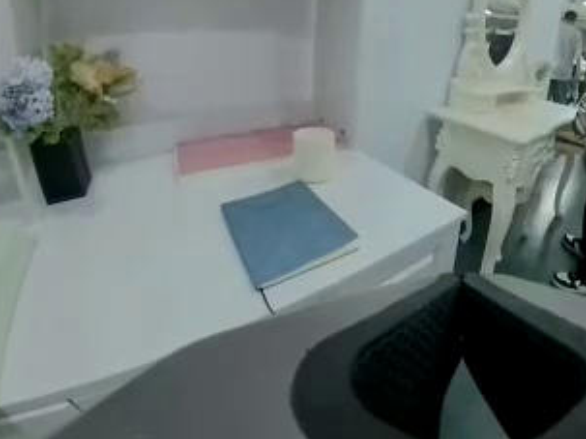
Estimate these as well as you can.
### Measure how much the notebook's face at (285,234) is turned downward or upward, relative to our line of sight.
52 degrees upward

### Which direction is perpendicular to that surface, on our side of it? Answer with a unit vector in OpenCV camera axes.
(-0.17, -0.80, -0.57)

